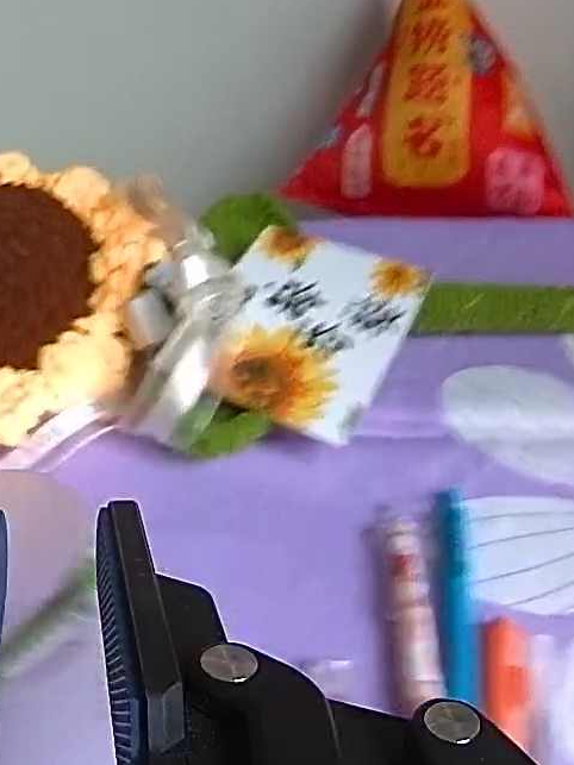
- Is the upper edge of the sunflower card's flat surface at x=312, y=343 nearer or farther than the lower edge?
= Farther
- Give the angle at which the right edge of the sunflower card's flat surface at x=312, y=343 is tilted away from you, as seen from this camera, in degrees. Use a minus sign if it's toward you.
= 3
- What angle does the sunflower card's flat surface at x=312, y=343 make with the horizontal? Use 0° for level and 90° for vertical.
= 7°
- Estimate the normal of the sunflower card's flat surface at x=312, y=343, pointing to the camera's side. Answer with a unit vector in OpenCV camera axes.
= x=0.02, y=-0.65, z=-0.76
